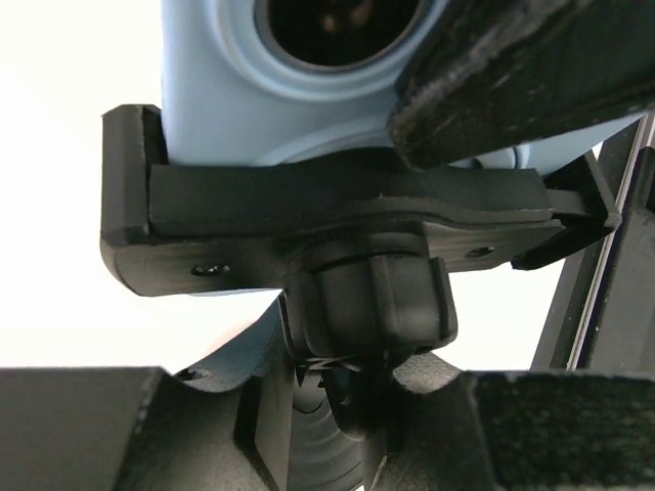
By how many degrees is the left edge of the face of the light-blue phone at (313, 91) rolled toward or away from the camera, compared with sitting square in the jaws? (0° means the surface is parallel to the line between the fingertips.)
7 degrees toward the camera.
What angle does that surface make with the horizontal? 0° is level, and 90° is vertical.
79 degrees.
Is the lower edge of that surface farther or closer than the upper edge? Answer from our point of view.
Farther.
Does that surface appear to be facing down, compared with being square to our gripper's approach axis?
Yes.
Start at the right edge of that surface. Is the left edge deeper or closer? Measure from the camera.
Closer.
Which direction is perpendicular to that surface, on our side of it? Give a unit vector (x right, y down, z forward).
x=0.13, y=0.88, z=-0.46
